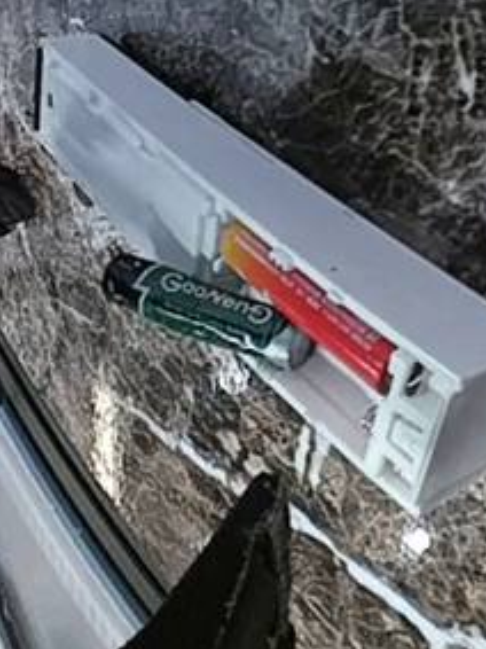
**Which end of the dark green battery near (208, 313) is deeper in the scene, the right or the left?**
Left

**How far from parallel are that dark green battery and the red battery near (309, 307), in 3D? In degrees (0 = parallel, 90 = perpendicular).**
21 degrees

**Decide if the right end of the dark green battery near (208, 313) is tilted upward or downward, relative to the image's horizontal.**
Down

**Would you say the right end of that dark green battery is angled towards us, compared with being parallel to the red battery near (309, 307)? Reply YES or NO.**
NO

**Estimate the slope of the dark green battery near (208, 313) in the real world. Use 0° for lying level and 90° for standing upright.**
22 degrees

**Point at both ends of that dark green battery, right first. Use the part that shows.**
(312, 354) and (106, 269)

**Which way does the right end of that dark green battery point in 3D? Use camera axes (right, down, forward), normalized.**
[0.84, 0.33, -0.44]

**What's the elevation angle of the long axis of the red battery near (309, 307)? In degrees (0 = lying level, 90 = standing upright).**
1 degree

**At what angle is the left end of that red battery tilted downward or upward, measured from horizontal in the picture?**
Up by 39 degrees

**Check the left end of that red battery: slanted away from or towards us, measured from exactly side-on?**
Away

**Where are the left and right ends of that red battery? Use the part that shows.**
(223, 236) and (398, 376)

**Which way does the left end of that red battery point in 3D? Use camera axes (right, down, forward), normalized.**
[-0.58, -0.53, 0.62]

